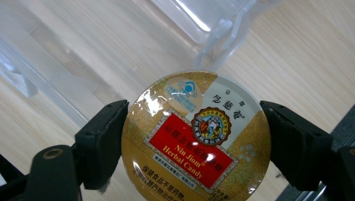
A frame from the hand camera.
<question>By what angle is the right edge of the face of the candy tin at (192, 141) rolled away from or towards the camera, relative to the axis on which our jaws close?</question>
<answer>1 degree towards the camera</answer>
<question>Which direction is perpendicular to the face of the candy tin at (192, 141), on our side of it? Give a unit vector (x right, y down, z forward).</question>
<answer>x=-0.02, y=0.06, z=-1.00</answer>
